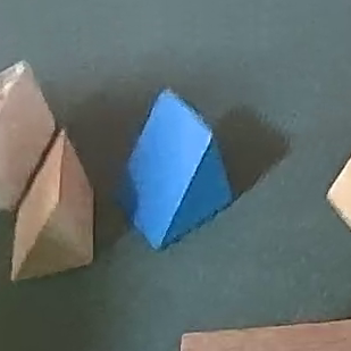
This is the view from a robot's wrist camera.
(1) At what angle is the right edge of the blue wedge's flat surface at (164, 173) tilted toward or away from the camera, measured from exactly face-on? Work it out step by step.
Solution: Normal (right, down, forward): (-0.77, -0.13, -0.62)
Result: Toward by 52°.
